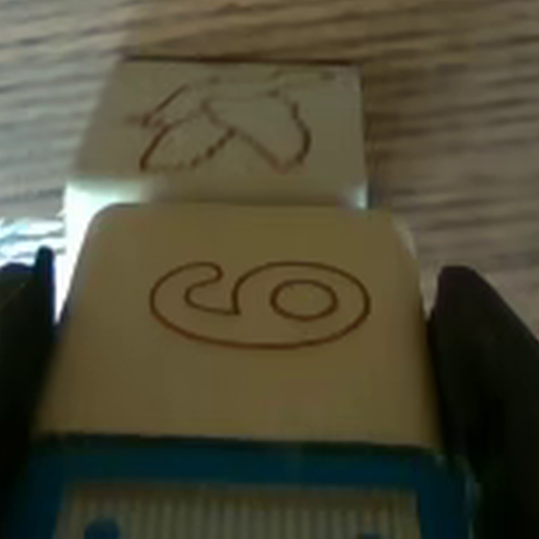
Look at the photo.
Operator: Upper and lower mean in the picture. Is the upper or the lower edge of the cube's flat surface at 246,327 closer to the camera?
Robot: Lower
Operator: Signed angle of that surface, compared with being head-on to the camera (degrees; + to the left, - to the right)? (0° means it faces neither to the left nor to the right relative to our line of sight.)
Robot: -2
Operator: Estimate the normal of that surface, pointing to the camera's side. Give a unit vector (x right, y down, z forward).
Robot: [0.04, -0.77, -0.64]
